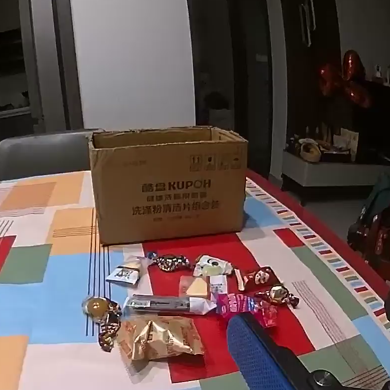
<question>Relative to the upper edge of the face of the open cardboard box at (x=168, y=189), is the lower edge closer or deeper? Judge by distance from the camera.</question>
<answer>Deeper.</answer>
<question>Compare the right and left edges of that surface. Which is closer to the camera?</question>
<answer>The left edge.</answer>
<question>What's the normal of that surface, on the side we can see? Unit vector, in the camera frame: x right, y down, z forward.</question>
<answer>(0.29, 0.37, -0.88)</answer>
